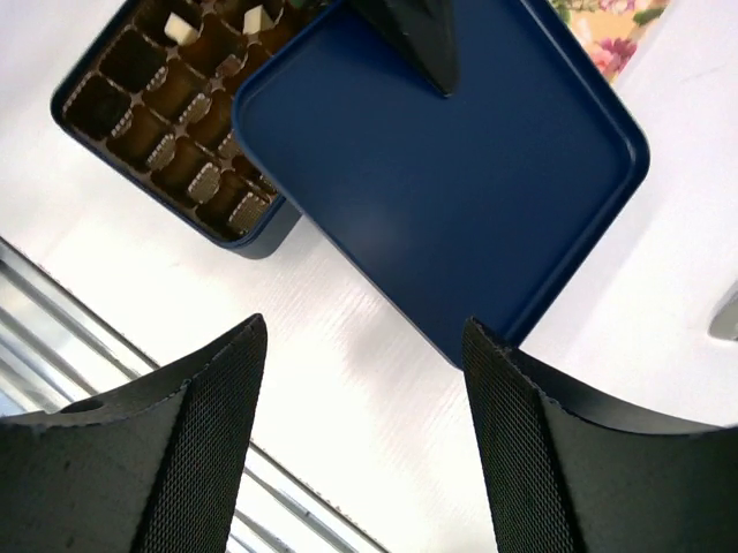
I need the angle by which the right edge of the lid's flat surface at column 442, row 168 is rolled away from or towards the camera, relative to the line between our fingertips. 19 deg away
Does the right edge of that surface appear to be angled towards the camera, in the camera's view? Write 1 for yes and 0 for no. 0
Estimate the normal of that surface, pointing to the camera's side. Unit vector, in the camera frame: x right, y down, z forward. [0.32, -0.03, -0.95]
